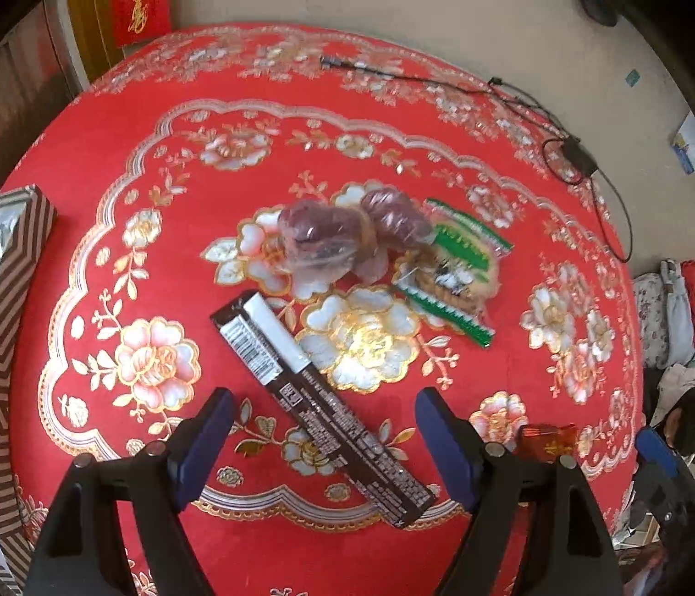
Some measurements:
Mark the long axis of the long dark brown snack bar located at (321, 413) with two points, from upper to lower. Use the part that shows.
(231, 299) and (419, 517)
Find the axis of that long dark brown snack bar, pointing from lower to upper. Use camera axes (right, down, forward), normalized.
(-0.65, -0.75, 0.12)
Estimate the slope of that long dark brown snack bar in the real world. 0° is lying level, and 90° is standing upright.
0°.
